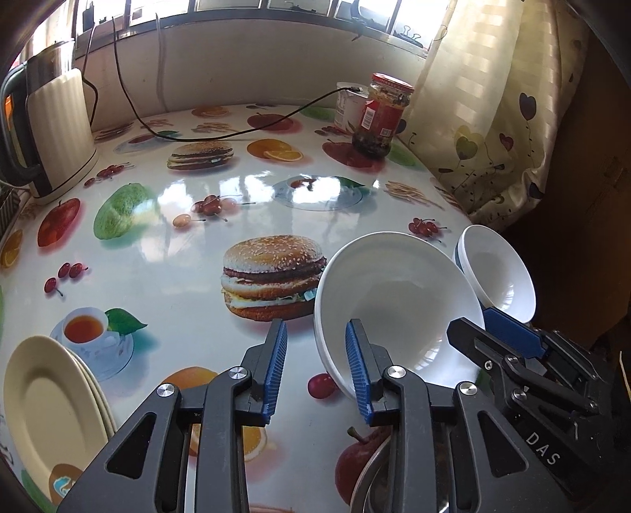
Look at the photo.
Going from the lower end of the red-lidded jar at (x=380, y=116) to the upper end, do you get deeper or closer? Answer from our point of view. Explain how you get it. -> Ends: upper (x=394, y=77); lower (x=367, y=156)
Axis, lower to upper (right, down, forward): (0.18, -0.61, -0.77)
Result: closer
